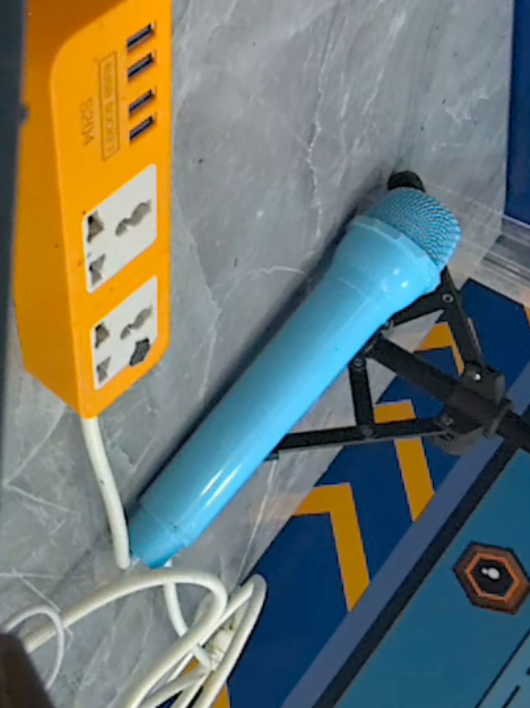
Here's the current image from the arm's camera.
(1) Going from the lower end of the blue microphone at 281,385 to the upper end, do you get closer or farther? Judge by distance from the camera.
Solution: farther
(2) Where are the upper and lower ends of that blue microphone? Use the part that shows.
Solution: 438,202 and 133,557
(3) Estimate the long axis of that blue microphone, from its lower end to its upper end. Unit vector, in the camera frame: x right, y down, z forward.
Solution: (0.64, -0.74, 0.19)
